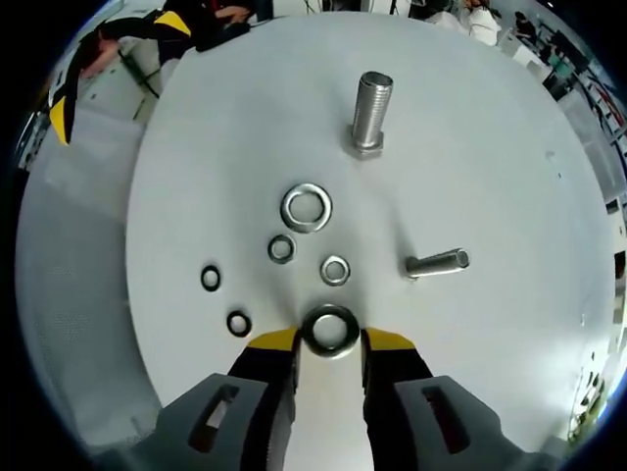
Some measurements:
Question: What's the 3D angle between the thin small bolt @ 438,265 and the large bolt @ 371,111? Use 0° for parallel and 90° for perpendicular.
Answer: 4 deg

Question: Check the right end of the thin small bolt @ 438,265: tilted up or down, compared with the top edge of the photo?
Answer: Up

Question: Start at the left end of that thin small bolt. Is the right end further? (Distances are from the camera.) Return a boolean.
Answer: False

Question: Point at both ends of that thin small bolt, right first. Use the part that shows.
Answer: 469,258 and 405,271

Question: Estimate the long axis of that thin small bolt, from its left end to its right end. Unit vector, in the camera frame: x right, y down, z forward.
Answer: x=-0.06, y=-0.23, z=-0.97

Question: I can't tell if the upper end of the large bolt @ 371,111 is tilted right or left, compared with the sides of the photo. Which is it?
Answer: Right

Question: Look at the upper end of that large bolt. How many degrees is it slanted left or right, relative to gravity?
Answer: 0 deg

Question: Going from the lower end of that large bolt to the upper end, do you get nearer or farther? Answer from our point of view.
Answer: Nearer

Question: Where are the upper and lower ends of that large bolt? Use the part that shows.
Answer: 379,72 and 362,151

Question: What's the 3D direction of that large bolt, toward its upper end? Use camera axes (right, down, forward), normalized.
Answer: x=-0.06, y=-0.28, z=-0.96

